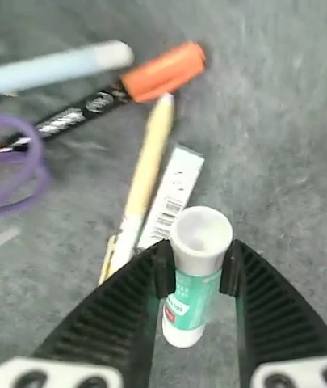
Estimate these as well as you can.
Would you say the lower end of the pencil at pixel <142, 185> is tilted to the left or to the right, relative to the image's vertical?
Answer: to the left
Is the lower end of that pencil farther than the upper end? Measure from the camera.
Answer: yep
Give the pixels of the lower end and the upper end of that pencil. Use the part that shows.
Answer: <114, 280> and <169, 93>
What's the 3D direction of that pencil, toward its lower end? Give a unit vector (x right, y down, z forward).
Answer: [-0.28, 0.91, 0.31]
